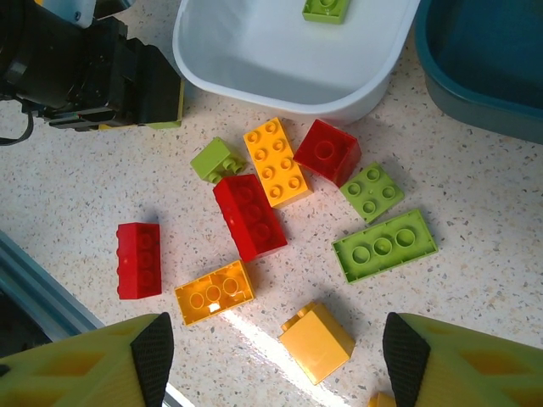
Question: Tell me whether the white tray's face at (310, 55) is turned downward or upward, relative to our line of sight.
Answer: up

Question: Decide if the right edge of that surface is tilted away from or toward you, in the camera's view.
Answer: toward

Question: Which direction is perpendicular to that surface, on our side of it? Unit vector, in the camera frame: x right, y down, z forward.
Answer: [-0.34, -0.11, -0.93]

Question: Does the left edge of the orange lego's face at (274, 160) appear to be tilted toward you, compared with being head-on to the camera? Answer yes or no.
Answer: no

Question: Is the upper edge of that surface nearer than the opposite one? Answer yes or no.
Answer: no

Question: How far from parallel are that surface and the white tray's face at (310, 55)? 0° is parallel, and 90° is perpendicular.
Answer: 0°

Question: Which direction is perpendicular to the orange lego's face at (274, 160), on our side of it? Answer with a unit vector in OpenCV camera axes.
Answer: [-0.34, -0.12, -0.93]

